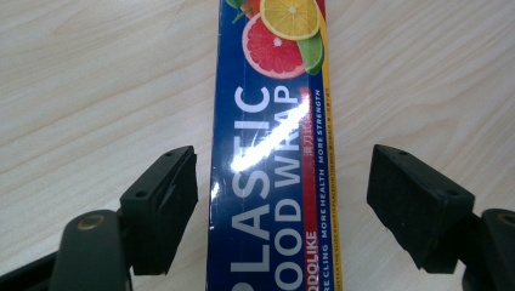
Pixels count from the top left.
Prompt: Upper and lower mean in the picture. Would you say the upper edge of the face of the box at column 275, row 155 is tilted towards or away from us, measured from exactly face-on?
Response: away

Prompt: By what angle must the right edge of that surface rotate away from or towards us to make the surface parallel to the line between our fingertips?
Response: turn it 5° towards us

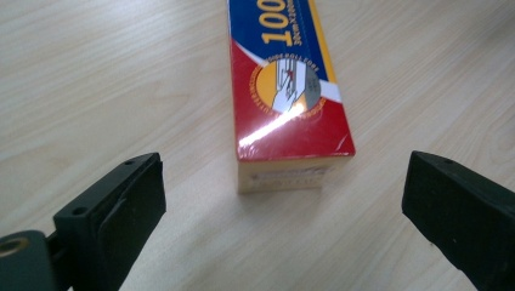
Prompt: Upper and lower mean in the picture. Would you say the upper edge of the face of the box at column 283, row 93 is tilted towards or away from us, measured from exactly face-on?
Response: away

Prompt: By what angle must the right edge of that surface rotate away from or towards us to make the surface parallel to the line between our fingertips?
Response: turn it 6° towards us

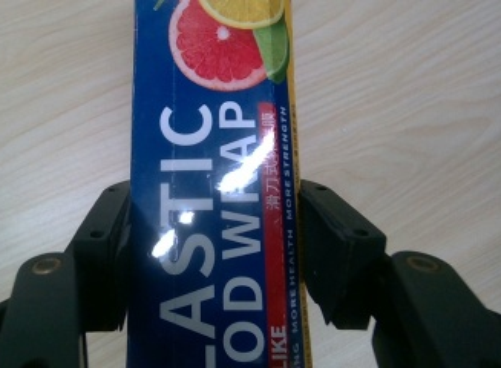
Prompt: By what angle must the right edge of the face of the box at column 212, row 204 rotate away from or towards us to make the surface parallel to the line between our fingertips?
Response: turn it 2° away from us

